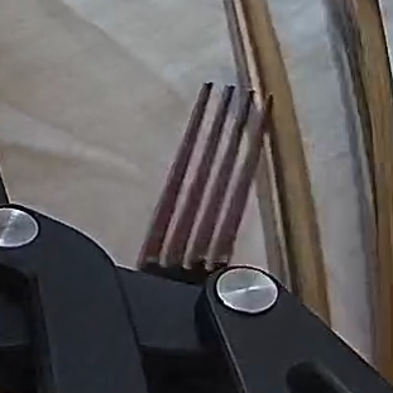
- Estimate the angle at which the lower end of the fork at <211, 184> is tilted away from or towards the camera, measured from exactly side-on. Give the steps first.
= Ends: lower <172, 281>; upper <244, 86>
Axis, upper to lower (right, down, forward): (-0.31, 0.87, -0.38)
Result: 24 degrees towards
